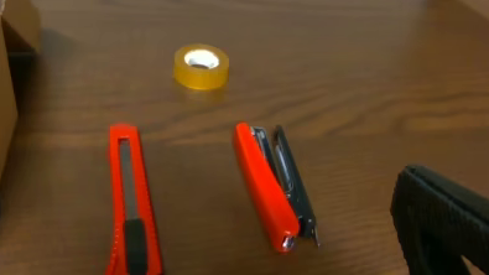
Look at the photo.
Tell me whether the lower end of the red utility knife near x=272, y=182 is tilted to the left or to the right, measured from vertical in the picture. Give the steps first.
Ends: lower x=304, y=251; upper x=245, y=121
Result: to the right

